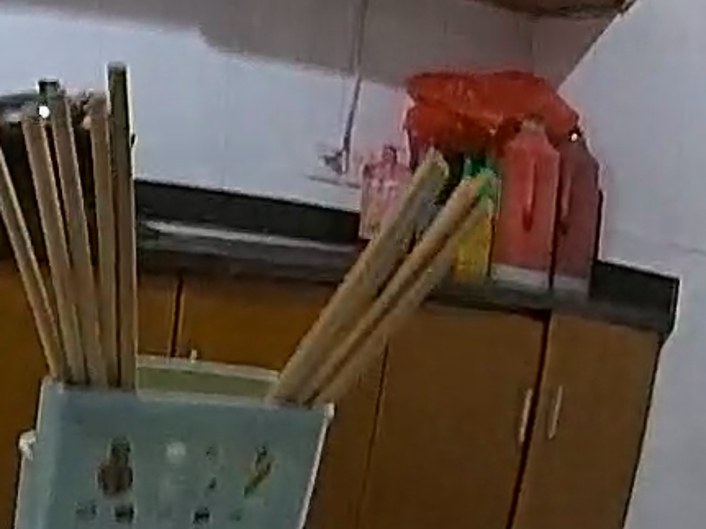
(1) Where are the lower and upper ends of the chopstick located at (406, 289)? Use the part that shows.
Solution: (321, 404) and (487, 173)
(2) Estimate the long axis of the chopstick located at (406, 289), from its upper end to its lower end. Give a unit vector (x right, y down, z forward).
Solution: x=-0.58, y=0.79, z=0.17
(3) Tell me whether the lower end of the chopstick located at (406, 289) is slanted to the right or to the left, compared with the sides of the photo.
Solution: Left.
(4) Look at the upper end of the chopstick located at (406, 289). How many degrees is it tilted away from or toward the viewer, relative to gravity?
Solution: Toward by 8 deg.
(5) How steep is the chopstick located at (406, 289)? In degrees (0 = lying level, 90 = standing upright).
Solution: 62 deg.
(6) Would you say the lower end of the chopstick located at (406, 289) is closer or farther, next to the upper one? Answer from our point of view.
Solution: Farther.
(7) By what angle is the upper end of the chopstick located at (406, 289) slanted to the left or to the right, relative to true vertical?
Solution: Right by 28 deg.
